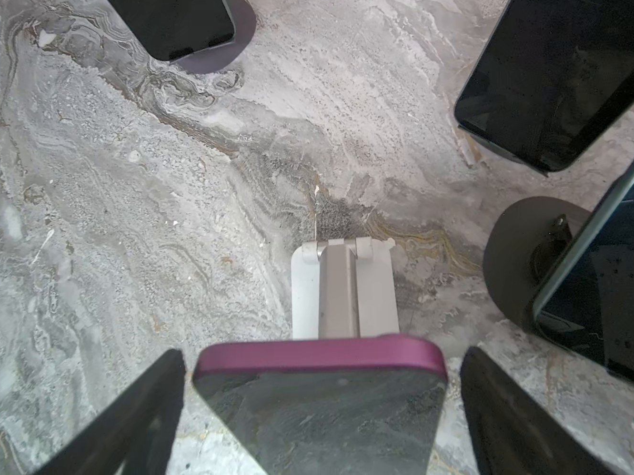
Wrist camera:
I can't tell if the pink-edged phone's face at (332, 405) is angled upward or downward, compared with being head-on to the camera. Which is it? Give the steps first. Normal (right, down, forward): x=-0.05, y=0.71, z=-0.71
Result: Downward.
